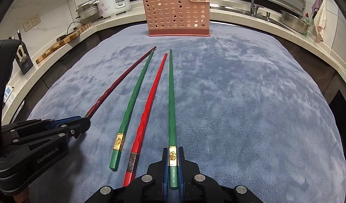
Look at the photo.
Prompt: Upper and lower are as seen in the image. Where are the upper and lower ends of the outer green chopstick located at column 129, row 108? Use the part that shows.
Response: column 153, row 49 and column 112, row 170

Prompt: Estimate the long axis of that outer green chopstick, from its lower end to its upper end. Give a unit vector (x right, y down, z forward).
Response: [0.06, -0.71, 0.70]

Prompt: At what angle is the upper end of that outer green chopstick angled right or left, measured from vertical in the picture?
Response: 19 degrees right

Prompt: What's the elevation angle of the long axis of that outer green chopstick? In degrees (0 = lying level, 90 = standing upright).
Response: 1 degree

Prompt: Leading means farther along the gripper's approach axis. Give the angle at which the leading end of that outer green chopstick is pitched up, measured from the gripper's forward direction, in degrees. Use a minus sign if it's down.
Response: 38

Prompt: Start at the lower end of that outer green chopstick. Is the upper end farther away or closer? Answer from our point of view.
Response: farther away

